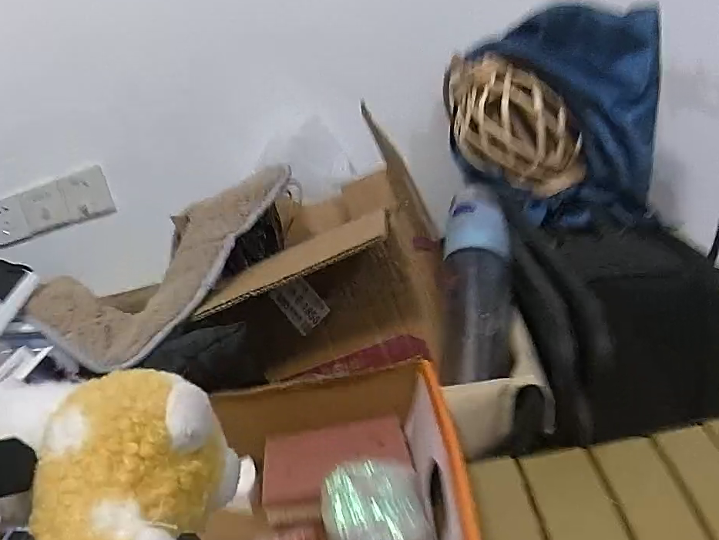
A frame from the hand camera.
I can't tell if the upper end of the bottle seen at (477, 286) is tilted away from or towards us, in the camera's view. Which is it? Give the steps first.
Ends: upper (473, 186); lower (475, 386)
Axis, lower to upper (right, down, forward): (0.08, -0.89, 0.44)
Result: away

